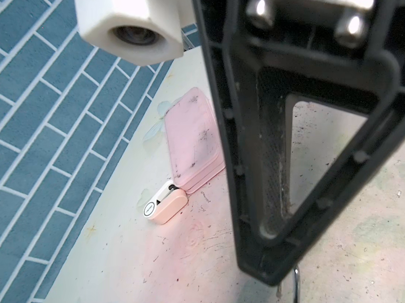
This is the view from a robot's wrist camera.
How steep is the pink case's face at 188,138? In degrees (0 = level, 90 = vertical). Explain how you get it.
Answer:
Normal (right, down, forward): x=-0.64, y=-0.53, z=-0.55
Up: x=-0.64, y=-0.54, z=-0.55
Result: 1°
